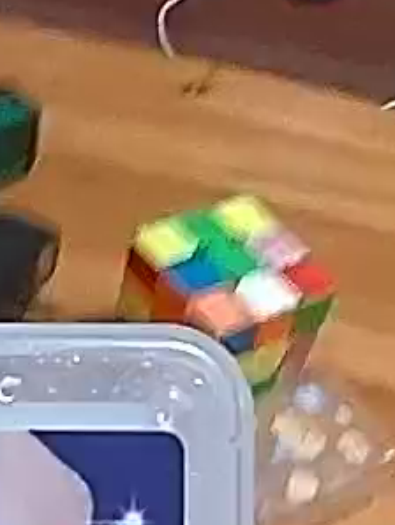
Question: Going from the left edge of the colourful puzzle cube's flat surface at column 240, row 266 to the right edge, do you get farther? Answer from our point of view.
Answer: yes

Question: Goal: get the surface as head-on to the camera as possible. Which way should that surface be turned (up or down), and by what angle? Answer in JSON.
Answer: {"turn": "down", "degrees": 49}

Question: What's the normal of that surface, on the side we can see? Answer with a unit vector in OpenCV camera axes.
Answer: (0.18, -0.74, -0.65)

